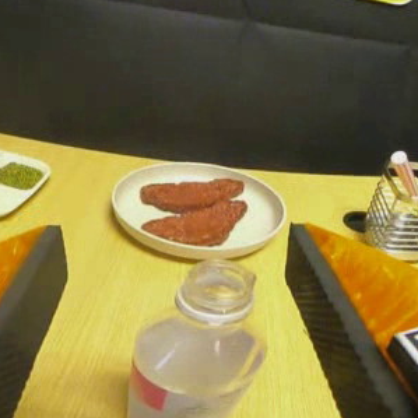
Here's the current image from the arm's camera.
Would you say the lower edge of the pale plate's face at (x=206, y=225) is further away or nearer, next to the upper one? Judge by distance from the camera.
nearer
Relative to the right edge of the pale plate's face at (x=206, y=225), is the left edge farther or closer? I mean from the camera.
closer
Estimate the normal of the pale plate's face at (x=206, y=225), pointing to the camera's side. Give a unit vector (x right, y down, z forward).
[0.14, -0.81, -0.57]
